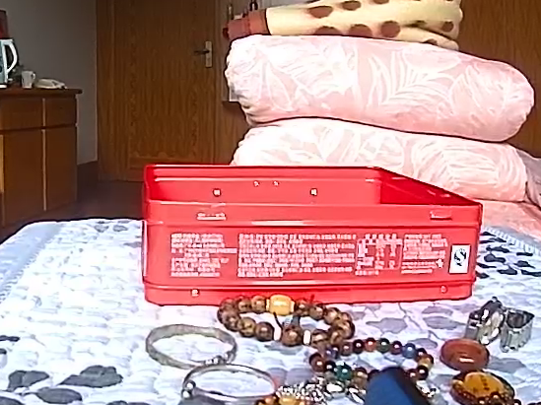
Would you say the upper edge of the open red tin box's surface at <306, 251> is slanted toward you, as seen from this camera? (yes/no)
Yes

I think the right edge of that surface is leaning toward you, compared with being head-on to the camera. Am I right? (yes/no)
No

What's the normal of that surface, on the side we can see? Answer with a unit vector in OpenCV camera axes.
[0.20, 0.16, -0.97]

